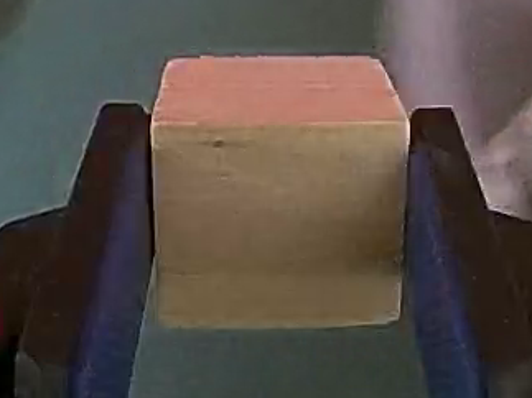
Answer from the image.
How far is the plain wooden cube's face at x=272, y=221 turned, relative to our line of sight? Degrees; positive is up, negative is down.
-30
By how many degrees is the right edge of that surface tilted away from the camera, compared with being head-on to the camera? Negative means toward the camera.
0
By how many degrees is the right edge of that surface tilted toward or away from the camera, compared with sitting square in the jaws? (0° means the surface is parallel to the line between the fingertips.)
0°.
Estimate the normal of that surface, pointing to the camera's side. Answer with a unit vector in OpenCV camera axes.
[-0.01, 0.48, -0.88]
